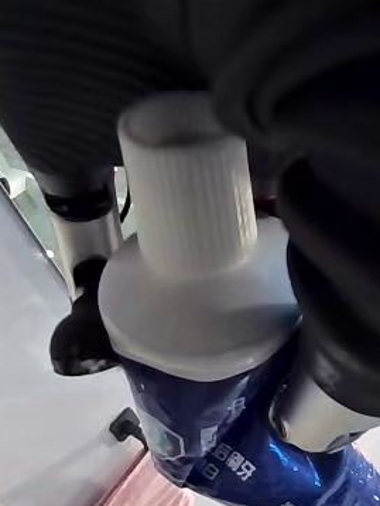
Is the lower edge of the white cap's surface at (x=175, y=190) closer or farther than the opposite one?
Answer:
Farther
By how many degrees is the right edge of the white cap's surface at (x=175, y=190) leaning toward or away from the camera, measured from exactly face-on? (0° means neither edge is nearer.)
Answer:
Toward by 10 degrees
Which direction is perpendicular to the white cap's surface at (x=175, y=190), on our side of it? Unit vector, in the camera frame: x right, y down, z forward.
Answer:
x=-0.13, y=0.54, z=-0.83
